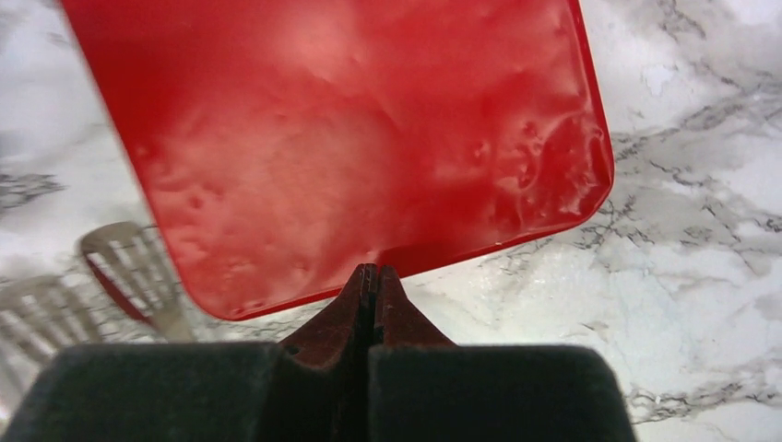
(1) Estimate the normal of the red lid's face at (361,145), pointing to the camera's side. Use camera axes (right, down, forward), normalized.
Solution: x=-0.09, y=0.19, z=-0.98
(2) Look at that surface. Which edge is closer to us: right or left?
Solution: Right.
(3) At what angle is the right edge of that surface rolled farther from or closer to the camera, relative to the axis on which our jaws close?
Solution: 4° closer.
